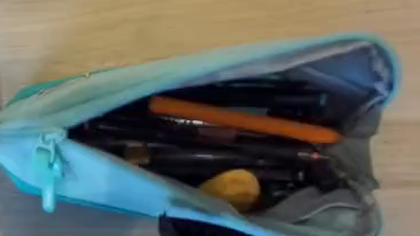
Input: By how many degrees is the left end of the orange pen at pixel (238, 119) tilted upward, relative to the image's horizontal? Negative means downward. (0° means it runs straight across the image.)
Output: 11
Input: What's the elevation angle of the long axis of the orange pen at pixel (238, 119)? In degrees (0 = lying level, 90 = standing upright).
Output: 5°.
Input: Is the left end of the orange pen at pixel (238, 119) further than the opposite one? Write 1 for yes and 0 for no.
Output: 0
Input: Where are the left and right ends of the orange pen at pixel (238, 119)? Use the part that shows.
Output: (149, 103) and (340, 139)
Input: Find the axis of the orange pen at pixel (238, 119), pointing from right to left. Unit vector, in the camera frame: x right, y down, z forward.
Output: (-0.95, -0.22, -0.22)
